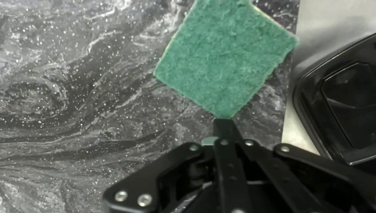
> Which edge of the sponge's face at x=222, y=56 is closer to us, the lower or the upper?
upper
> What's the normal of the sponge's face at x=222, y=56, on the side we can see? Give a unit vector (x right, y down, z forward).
[-0.14, 0.41, -0.90]
